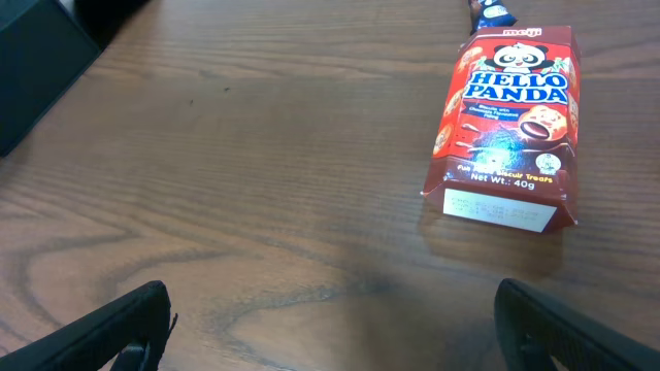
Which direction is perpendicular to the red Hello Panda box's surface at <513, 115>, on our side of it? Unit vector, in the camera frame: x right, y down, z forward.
[-0.25, -0.55, -0.79]
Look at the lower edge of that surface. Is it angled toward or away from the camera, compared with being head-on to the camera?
Toward.
